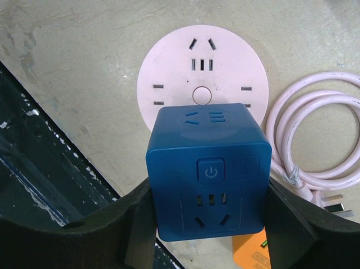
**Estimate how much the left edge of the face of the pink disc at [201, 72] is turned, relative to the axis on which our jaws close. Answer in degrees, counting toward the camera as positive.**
-2

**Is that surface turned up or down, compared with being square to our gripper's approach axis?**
up

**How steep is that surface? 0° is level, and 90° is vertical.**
0°

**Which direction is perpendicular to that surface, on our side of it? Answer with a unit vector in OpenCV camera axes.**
x=-0.17, y=0.27, z=-0.95

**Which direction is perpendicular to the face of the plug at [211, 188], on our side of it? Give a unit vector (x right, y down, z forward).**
x=-0.06, y=0.35, z=-0.93

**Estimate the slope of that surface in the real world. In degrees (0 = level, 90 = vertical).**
8°

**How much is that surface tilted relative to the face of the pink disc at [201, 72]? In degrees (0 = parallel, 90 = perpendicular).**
8°

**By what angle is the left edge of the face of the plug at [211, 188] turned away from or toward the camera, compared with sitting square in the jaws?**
toward the camera by 4°

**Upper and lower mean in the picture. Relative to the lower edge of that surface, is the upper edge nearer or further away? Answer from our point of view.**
nearer

